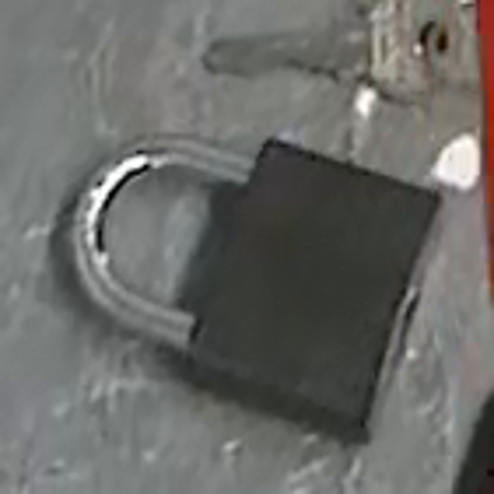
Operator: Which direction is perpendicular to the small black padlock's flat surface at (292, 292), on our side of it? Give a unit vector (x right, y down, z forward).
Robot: (-0.11, -0.36, -0.93)
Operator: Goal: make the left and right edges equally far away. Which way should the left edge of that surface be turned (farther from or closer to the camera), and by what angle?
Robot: turn it closer to the camera by 6 deg
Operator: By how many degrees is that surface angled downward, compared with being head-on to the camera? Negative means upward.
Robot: -20
